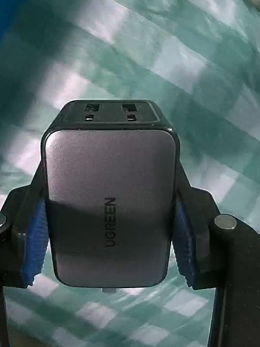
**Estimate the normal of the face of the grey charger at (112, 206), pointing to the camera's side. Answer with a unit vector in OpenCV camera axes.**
(0.09, 0.32, -0.94)

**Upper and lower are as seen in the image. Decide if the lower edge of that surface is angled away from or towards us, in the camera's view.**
away from us

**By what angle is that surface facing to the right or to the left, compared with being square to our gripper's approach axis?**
to the right by 1 deg

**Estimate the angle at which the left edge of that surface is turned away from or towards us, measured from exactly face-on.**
towards us by 2 deg

